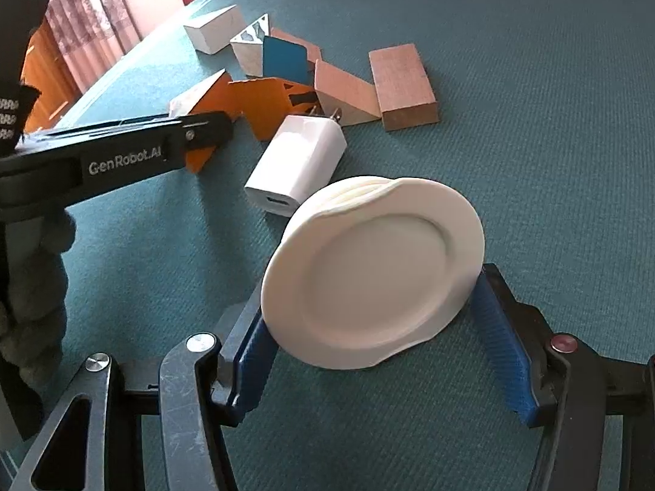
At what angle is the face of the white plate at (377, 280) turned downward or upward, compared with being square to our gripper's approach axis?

2 deg down

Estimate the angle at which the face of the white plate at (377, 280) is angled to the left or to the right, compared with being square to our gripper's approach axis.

21 deg right

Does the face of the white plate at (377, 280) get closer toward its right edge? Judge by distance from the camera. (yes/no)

no

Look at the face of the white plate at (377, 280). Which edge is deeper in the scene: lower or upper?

lower

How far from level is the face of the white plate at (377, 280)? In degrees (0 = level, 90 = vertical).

65 deg

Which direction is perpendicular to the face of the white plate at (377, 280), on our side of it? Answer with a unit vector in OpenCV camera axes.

x=0.23, y=0.45, z=-0.86

